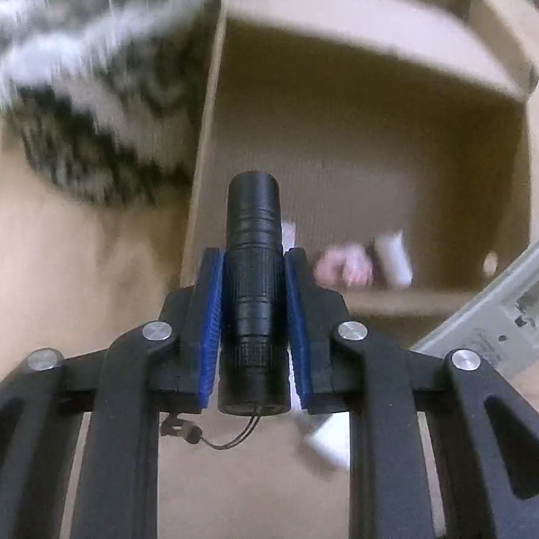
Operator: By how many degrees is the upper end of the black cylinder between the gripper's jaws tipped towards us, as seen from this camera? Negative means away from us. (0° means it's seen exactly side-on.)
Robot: -28
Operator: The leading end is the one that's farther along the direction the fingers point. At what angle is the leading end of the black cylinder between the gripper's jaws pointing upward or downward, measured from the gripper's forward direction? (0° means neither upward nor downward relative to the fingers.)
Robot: upward by 29 deg
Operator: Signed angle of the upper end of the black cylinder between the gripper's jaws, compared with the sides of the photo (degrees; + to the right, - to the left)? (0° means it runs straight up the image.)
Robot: 1
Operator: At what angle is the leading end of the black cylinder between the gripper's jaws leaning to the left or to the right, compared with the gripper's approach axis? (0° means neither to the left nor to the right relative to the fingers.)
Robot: to the right by 2 deg
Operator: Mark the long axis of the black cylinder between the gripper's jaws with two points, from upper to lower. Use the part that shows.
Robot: [257, 171] and [252, 415]
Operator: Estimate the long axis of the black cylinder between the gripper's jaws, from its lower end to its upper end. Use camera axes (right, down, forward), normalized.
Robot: [0.00, -0.87, 0.49]
